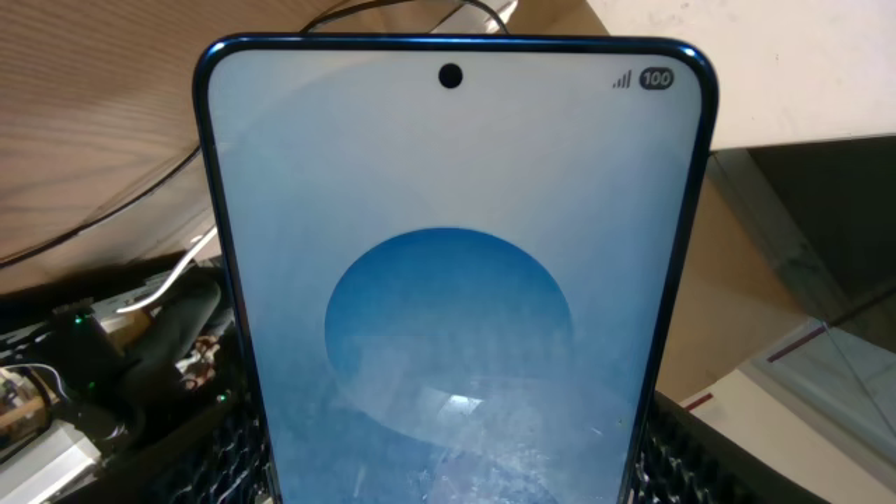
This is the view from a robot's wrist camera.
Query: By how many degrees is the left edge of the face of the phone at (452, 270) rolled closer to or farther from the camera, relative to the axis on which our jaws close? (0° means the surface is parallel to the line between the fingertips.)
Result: Farther from the camera by 1°.
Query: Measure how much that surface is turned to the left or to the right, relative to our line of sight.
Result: To the left by 1°.
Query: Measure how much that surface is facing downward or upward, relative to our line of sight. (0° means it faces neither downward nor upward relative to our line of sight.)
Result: Downward by 22°.
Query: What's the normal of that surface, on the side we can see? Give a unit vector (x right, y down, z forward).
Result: x=-0.03, y=0.34, z=-0.94
